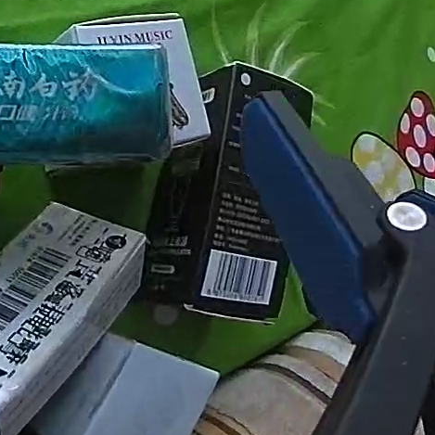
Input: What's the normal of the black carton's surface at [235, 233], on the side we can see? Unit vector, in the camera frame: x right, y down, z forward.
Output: [0.59, -0.03, -0.81]
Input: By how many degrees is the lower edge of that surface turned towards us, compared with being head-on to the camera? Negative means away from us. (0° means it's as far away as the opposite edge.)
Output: 1
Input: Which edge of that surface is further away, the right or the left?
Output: right
